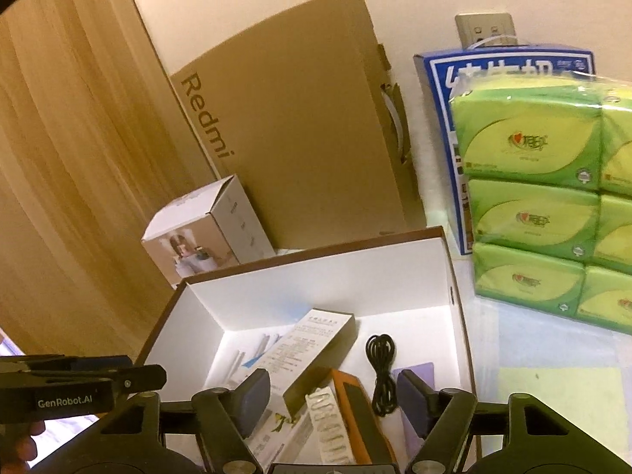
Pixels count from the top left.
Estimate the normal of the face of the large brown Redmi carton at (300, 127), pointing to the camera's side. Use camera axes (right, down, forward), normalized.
(-0.43, 0.59, -0.68)
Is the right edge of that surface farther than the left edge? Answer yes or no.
no
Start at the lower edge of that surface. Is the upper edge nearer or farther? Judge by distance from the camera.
nearer
